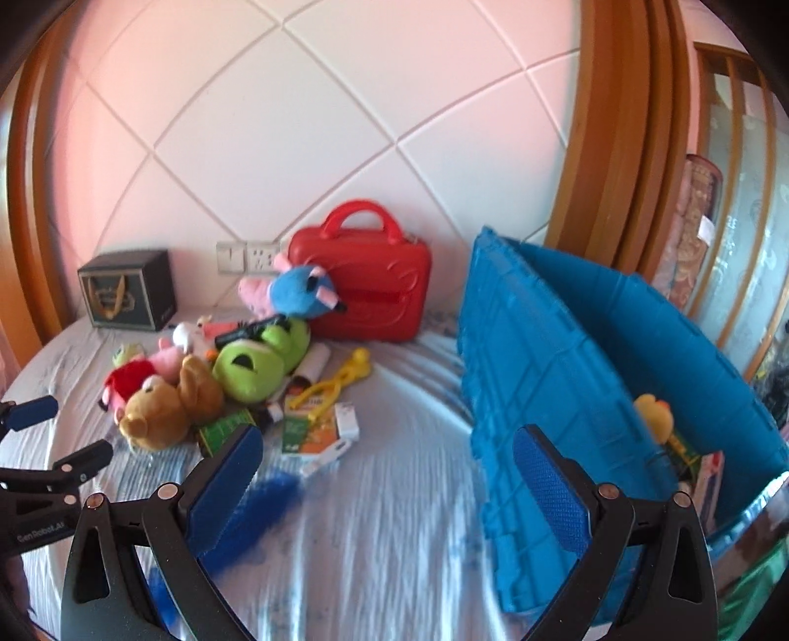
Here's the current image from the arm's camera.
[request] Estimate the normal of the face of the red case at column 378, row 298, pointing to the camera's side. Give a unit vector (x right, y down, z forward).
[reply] x=0.17, y=0.48, z=-0.86
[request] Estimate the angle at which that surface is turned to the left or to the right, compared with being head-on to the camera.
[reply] To the right by 8 deg.
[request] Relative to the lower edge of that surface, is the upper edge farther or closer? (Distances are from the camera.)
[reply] Closer.
